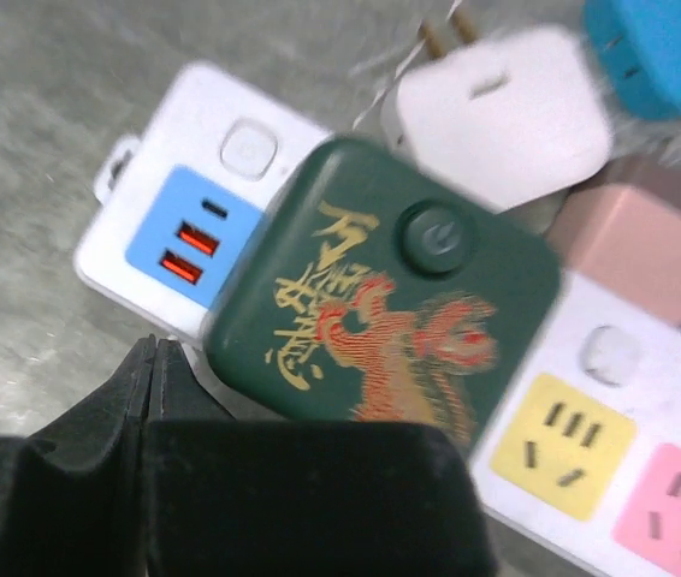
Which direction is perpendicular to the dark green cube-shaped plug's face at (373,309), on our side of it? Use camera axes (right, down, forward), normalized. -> [0.27, 0.00, -0.96]
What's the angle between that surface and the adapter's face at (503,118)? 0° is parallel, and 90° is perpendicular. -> 3 degrees
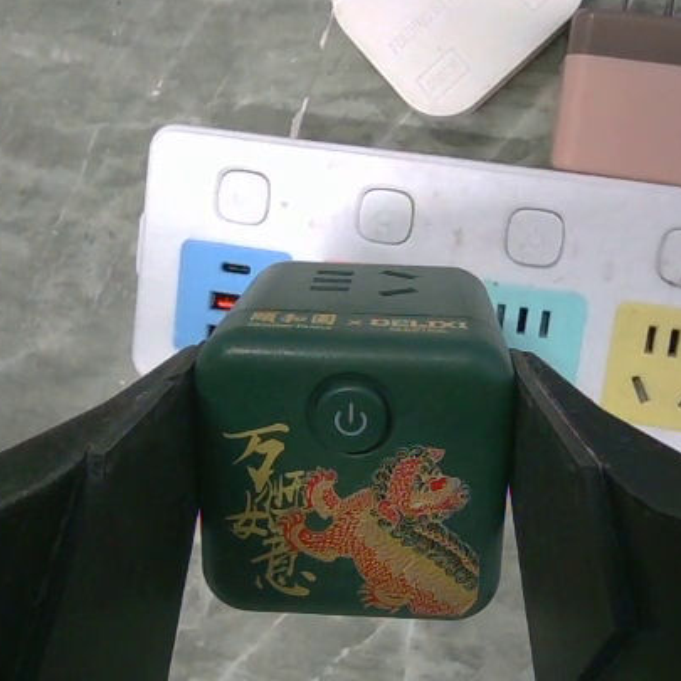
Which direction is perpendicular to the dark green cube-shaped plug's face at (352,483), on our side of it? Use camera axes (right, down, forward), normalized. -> [-0.14, 0.26, -0.96]
